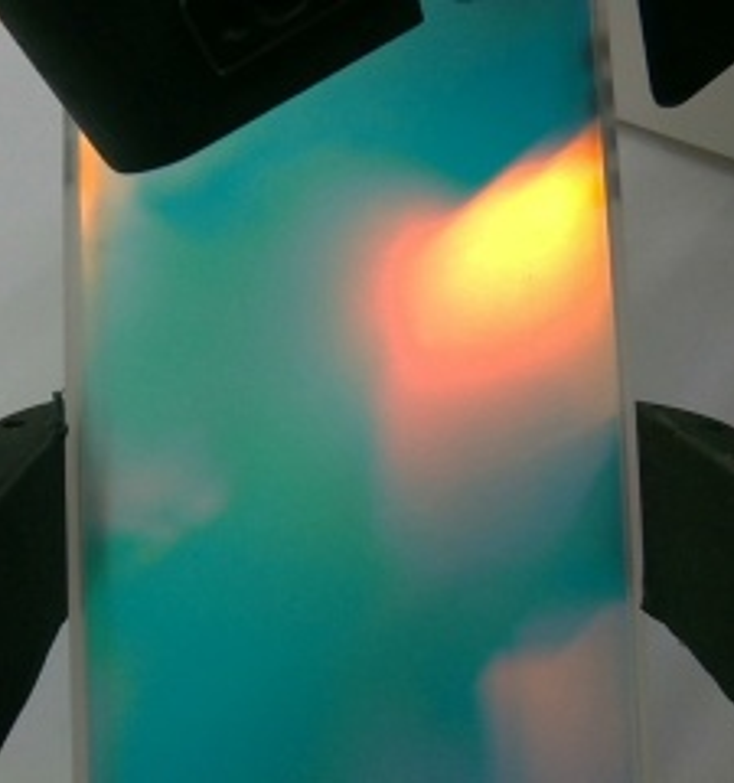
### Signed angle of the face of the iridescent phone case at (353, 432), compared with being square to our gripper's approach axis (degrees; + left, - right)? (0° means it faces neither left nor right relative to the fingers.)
-3

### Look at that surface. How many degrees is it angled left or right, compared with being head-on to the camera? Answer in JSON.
{"direction": "right", "degrees": 8}

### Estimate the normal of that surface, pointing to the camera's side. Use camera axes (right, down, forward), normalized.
[0.15, -0.04, -0.99]

